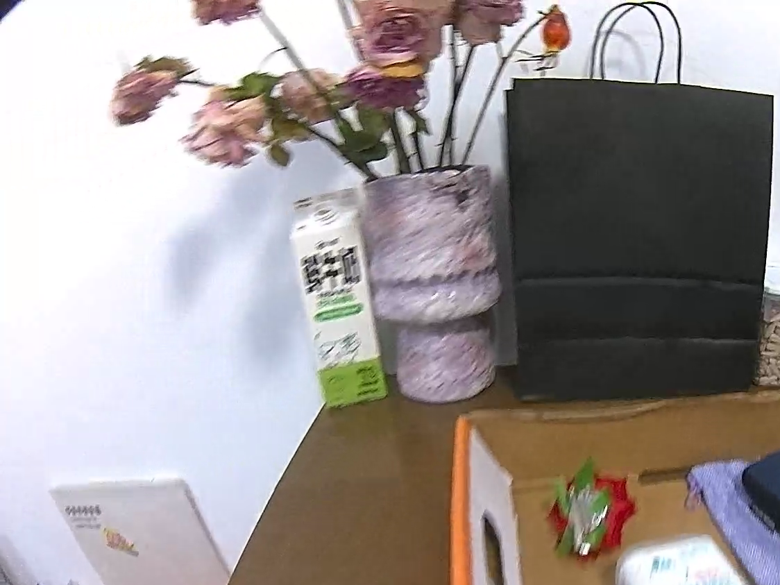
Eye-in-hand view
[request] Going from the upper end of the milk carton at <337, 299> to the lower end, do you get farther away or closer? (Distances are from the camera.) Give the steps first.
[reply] Ends: lower <357, 403>; upper <323, 194>
Axis, upper to lower (right, down, forward): [0.15, 0.97, 0.20]
Result: farther away
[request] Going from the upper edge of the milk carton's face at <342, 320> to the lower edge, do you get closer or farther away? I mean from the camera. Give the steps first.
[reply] Normal (right, down, forward): [0.02, 0.22, -0.98]
Result: farther away
